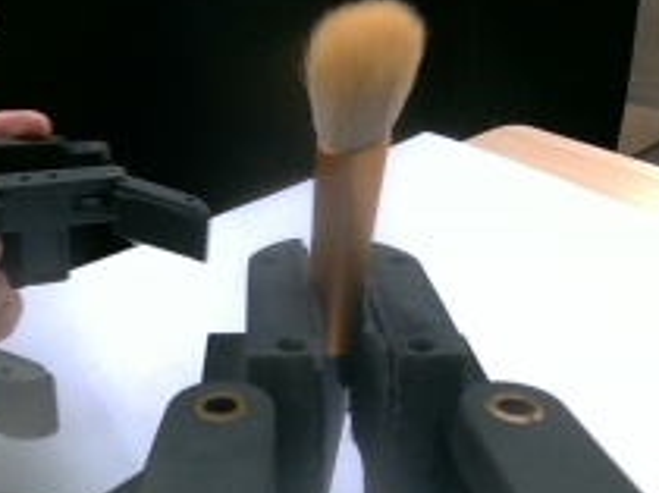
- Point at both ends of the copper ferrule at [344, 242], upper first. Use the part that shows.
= [354, 130] and [334, 354]
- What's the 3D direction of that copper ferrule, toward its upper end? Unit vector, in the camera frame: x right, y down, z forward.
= (0.06, -0.85, -0.53)
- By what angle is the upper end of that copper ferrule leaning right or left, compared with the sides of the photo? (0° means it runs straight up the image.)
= 5 degrees right.
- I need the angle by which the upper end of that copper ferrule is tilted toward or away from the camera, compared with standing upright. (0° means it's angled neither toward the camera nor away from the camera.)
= 2 degrees toward the camera.
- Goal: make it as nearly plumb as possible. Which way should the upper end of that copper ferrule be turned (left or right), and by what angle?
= Turn it 12 degrees left.
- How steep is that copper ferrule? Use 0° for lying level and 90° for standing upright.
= 78 degrees.
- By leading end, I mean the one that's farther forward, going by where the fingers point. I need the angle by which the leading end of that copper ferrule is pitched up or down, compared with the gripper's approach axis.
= 75 degrees down.
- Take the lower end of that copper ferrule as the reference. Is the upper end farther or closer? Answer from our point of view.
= Closer.
